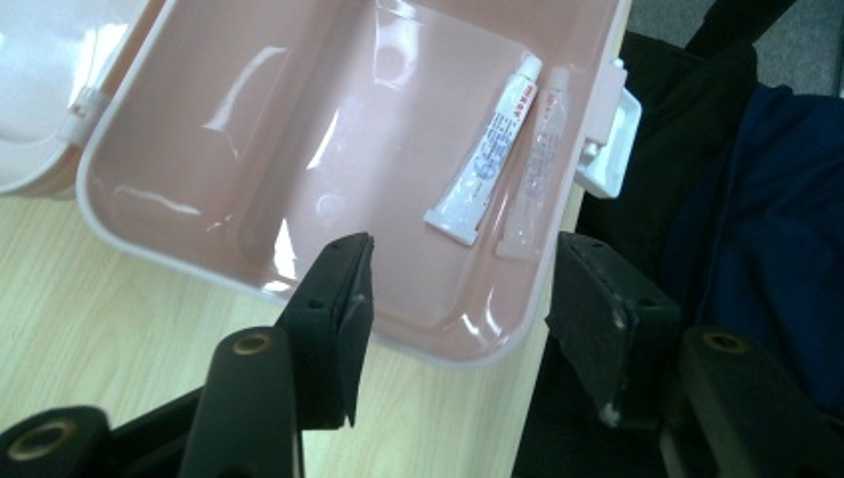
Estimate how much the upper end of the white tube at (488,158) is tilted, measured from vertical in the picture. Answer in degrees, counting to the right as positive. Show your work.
Ends: upper (531,75); lower (448,235)
Result: 28
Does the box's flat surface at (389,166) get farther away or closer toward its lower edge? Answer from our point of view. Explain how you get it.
Normal (right, down, forward): x=0.09, y=-0.14, z=-0.99
Result: closer
